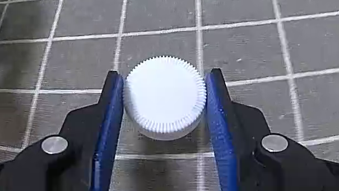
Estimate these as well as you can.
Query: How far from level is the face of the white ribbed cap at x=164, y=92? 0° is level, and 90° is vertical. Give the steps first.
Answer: Normal (right, down, forward): [-0.09, -0.34, -0.94]
Up: [-0.16, -0.43, -0.89]
Result: 7°
